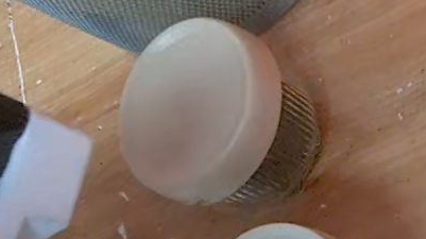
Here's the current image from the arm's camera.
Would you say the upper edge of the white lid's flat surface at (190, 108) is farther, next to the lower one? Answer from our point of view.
yes
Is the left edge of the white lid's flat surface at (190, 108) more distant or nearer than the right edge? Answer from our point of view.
more distant
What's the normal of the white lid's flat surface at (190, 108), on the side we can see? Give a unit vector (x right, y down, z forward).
x=-0.61, y=-0.18, z=-0.77
